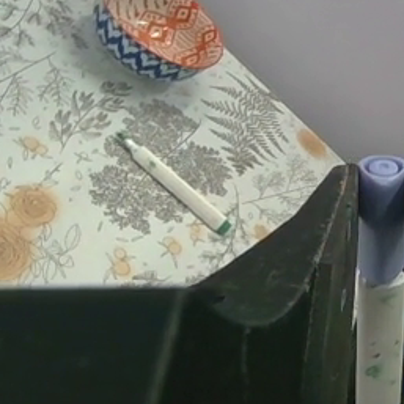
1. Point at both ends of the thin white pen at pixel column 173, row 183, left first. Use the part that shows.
column 117, row 134 and column 228, row 230
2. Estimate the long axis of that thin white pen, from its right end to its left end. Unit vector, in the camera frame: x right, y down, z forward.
[-0.74, -0.67, -0.01]
